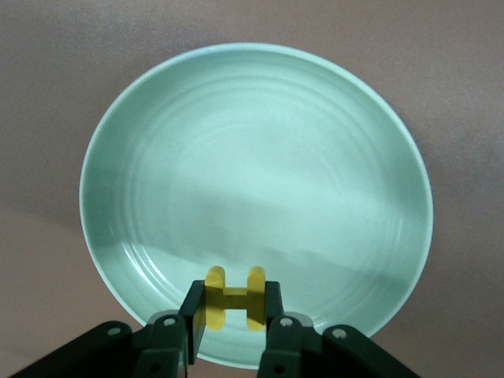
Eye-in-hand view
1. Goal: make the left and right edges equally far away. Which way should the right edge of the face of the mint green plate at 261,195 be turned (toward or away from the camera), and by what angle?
Turn it 6° away from the camera.
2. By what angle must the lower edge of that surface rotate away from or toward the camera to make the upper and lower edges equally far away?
Turn it 19° toward the camera.
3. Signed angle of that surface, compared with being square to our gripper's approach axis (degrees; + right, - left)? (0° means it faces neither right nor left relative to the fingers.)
-7
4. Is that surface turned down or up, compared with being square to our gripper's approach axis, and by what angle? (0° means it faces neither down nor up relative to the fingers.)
13° down.
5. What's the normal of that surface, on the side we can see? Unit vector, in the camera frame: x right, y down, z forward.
[-0.13, 0.30, -0.95]
